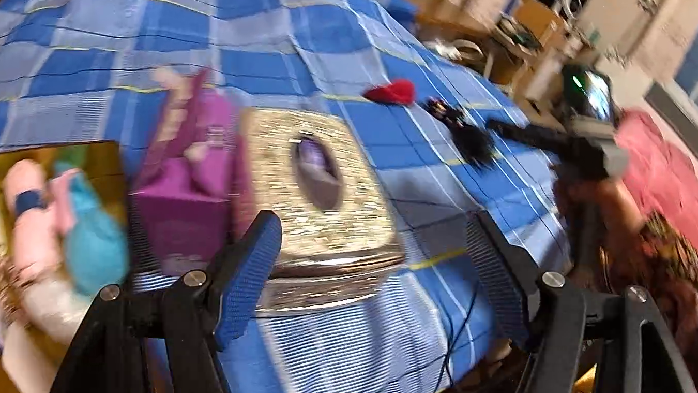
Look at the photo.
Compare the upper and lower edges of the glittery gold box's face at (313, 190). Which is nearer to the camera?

lower

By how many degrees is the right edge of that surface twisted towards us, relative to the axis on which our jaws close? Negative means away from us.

-22

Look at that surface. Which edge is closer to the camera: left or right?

left

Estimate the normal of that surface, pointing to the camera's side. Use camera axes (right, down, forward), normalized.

(0.34, -0.61, -0.71)

